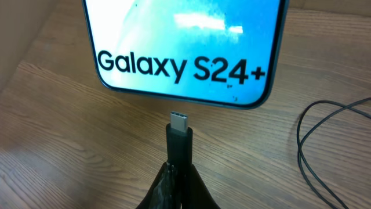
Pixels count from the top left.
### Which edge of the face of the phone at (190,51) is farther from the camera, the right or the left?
the left edge

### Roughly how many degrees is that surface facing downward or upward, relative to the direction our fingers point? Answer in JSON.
{"direction": "up", "degrees": 3}

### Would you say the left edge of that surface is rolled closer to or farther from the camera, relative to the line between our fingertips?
farther

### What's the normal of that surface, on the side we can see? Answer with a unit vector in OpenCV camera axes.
(-0.32, 0.35, -0.88)

